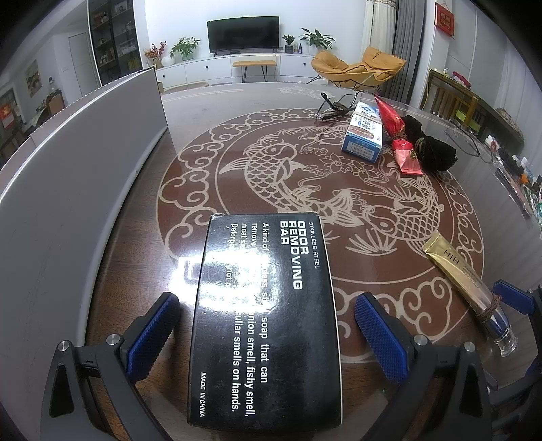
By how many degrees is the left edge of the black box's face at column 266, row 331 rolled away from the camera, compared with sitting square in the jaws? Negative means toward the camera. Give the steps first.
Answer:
Normal (right, down, forward): (0.01, -0.64, -0.77)
Line between the fingertips: (1.00, 0.01, 0.04)
Result: 1
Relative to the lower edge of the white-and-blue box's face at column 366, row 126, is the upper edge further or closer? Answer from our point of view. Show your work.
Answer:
Normal (right, down, forward): (0.03, -0.60, -0.80)
Result: further
